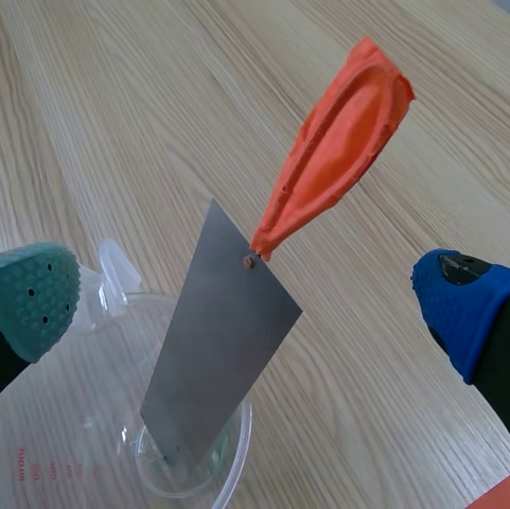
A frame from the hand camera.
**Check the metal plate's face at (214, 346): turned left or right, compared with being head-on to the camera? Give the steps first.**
Normal (right, down, forward): (-0.76, 0.24, -0.60)
Result: left

